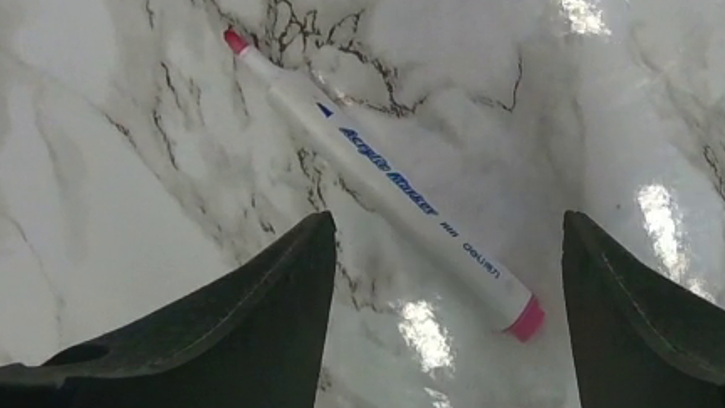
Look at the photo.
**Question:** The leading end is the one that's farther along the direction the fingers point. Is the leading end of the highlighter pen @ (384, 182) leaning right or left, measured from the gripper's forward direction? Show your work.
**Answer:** Ends: left (226, 30); right (537, 330)
Axis, right to left (right, down, forward): (-0.71, -0.69, 0.09)
Fingers: (0.09, -0.82, 0.56)
Result: left

